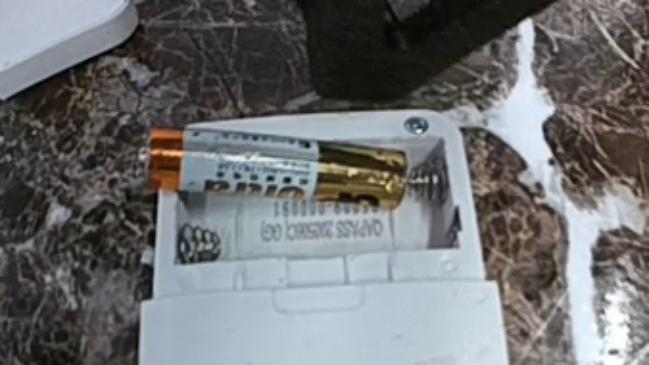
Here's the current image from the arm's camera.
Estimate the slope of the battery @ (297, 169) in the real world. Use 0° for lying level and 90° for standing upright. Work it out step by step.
Ends: right (444, 191); left (148, 155)
Axis, left to right (right, down, forward): x=0.98, y=0.13, z=0.15
Up: x=-0.04, y=-0.52, z=-0.85
Result: 14°
